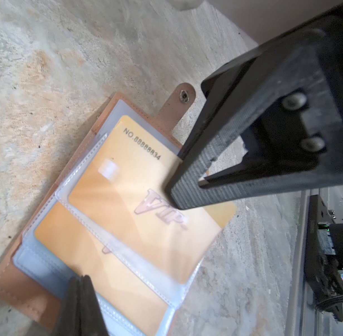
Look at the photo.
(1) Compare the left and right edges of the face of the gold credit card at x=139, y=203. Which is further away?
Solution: The right edge.
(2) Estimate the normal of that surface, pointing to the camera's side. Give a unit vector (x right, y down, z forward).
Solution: x=0.52, y=-0.06, z=-0.85
